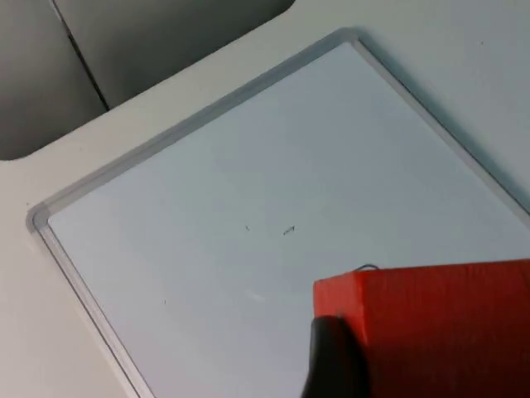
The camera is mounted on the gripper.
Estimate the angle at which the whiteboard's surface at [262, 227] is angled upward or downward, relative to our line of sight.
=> 21° upward
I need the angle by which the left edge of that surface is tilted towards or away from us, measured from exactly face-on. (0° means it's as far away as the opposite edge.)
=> 0°
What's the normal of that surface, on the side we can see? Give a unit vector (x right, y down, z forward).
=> x=0.00, y=-0.40, z=-0.92
